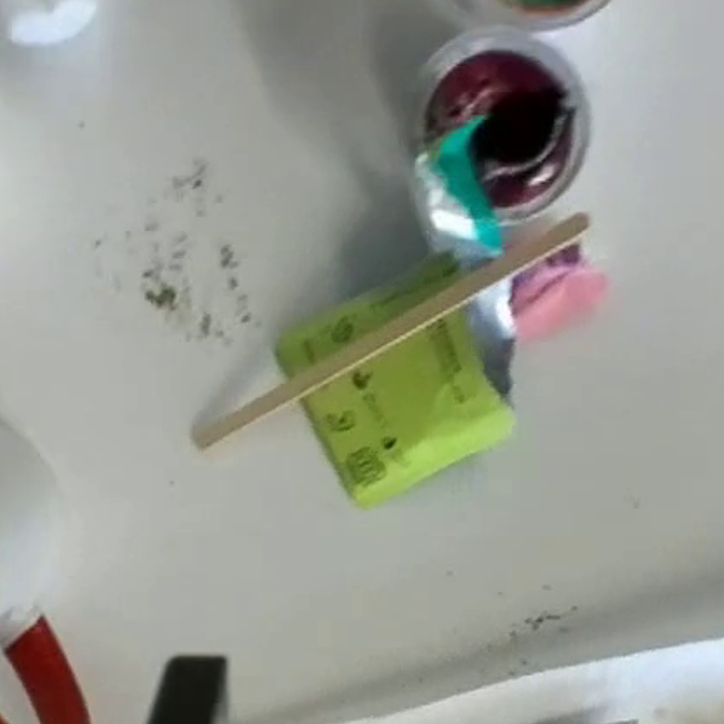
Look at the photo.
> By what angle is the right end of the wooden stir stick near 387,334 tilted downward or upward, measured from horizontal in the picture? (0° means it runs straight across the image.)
30 deg up
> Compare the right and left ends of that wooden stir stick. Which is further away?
Left
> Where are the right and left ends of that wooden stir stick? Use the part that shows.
588,217 and 196,445
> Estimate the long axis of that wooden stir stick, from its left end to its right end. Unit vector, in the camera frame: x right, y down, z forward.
[0.82, -0.47, -0.32]
